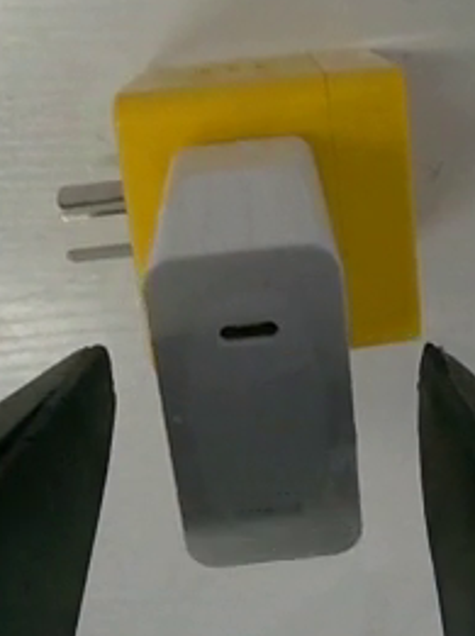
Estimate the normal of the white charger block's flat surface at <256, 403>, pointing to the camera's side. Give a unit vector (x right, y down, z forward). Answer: x=0.01, y=0.35, z=-0.94
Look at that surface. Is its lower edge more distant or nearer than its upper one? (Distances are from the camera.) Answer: More distant.
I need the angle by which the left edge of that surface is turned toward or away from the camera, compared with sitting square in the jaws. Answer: 4° toward.
